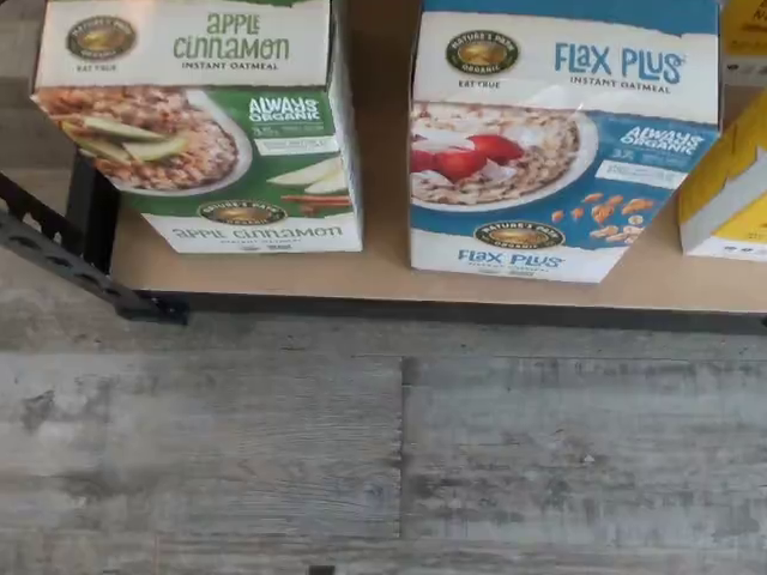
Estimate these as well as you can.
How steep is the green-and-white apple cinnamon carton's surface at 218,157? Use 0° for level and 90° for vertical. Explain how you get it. Normal (right, down, forward): [-0.01, 0.95, -0.30]
Up: [-0.06, -0.24, -0.97]
Result: 86 degrees.
